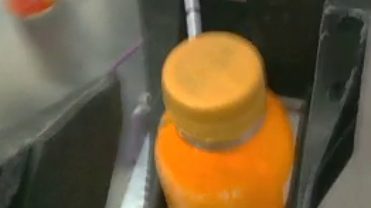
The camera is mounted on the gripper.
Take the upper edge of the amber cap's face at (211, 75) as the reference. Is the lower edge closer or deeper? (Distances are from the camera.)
closer
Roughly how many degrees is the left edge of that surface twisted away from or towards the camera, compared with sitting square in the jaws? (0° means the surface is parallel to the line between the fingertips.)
4 deg away from the camera
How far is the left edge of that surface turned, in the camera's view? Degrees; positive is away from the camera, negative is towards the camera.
11
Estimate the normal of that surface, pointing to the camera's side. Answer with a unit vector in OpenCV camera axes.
(-0.18, -0.59, -0.79)
